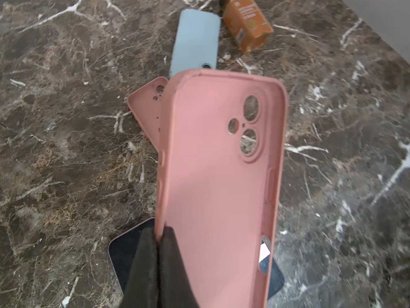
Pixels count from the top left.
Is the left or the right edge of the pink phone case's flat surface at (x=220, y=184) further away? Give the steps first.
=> Normal (right, down, forward): [0.61, 0.24, -0.75]
Result: right
